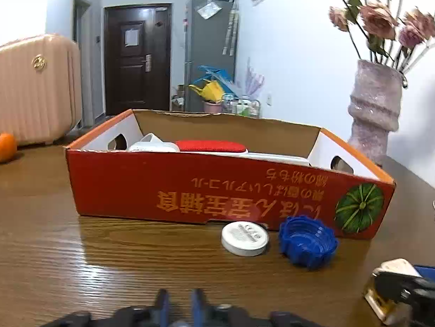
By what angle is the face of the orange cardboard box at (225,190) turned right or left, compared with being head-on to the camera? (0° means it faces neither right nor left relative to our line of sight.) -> Right by 3°.
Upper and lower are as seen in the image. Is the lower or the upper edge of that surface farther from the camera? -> Lower.
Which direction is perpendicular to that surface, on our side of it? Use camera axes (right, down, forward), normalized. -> [0.02, 0.38, -0.92]
